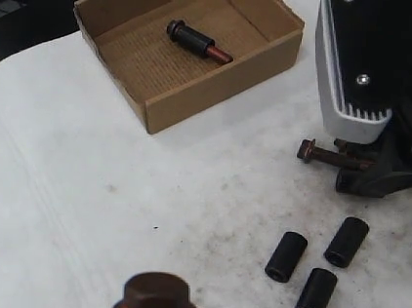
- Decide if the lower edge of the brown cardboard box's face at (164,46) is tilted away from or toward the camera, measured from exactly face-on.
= Toward
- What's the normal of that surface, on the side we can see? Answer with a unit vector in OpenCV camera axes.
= (-0.02, -0.59, -0.81)
